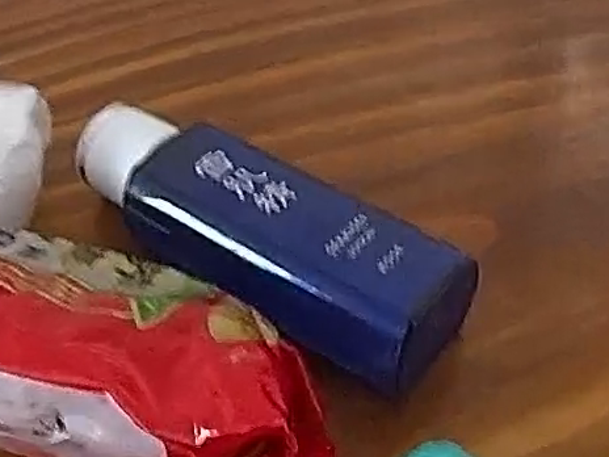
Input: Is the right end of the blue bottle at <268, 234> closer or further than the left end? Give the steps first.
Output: Ends: right <452, 342>; left <84, 128>
Axis, left to right (right, down, forward): [0.78, 0.44, -0.45]
Result: closer
